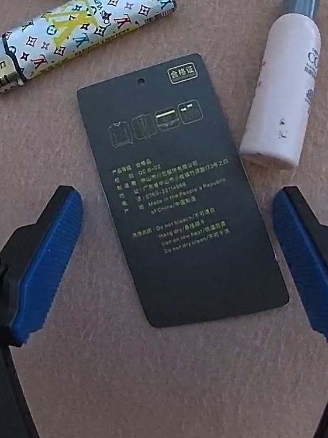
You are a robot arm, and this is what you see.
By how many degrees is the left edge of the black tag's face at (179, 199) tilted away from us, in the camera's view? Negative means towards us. 1
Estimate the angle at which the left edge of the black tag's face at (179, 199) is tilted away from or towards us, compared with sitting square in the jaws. 2 degrees away from us
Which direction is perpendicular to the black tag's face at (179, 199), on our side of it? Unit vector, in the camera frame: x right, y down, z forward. (-0.06, 0.04, -1.00)
